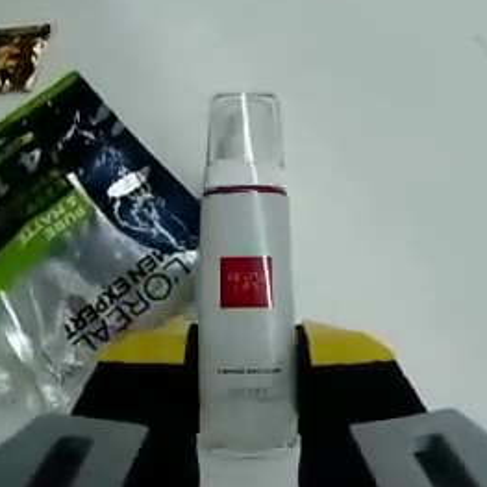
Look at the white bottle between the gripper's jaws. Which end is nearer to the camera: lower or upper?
Lower.
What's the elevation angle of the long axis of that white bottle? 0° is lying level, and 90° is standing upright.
2°.
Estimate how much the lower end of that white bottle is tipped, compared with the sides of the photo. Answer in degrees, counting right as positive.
1
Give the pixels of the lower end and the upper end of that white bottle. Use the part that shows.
(x=250, y=454) and (x=241, y=93)
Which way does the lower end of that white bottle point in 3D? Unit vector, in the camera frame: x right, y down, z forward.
(0.02, 0.94, -0.34)
